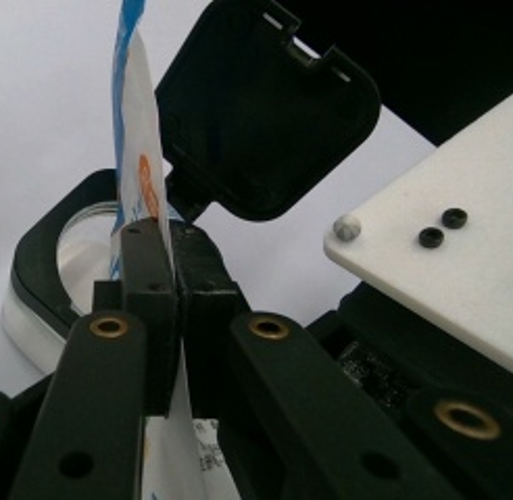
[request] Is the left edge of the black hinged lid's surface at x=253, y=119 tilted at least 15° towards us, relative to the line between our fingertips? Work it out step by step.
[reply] Normal (right, down, forward): (-0.26, 0.48, -0.84)
Line between the fingertips: (0.95, 0.00, 0.30)
Result: nope
